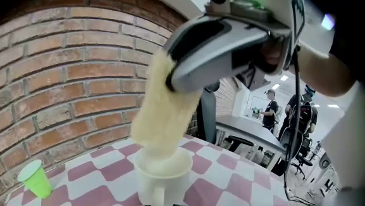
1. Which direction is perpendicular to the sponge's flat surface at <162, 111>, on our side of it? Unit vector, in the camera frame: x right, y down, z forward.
x=0.64, y=0.20, z=-0.74
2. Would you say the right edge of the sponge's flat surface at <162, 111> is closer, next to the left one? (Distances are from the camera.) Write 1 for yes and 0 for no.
0
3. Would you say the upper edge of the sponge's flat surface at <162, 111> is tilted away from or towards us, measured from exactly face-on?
towards
